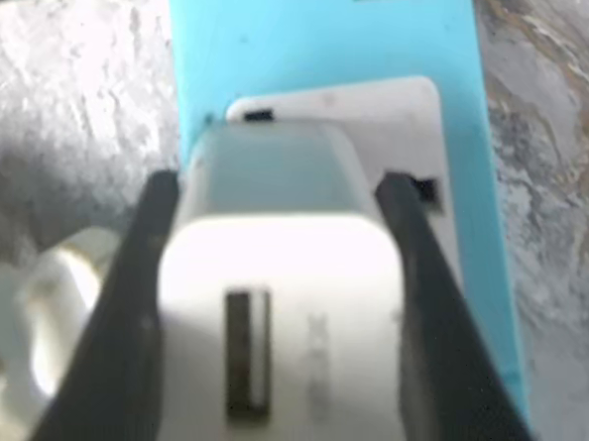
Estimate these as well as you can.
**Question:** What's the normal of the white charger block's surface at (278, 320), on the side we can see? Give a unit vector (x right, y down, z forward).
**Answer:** [0.04, 0.38, -0.93]

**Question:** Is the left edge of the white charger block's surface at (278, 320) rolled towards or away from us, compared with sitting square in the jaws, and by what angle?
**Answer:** 2 deg towards

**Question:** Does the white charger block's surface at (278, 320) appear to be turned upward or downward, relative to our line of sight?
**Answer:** Down

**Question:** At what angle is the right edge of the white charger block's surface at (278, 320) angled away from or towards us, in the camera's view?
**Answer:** 1 deg away

